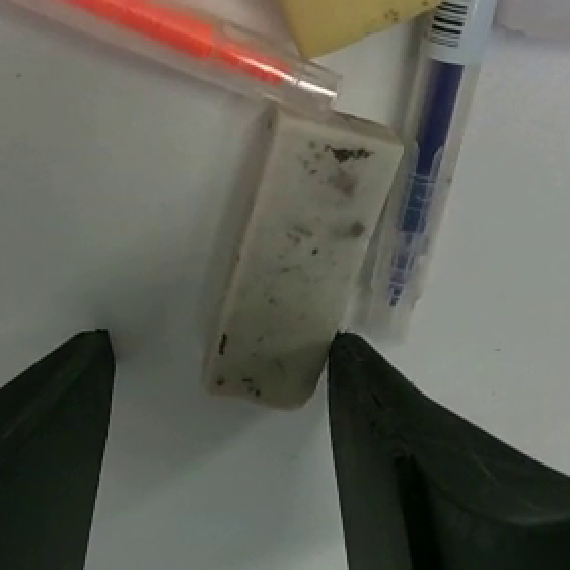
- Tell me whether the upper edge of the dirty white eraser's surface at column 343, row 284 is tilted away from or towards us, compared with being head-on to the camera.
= towards
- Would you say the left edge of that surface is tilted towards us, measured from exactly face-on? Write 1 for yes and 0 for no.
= 1
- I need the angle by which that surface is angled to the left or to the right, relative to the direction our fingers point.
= 4 degrees right
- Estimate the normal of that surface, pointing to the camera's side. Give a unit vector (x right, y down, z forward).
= x=0.11, y=0.44, z=-0.89
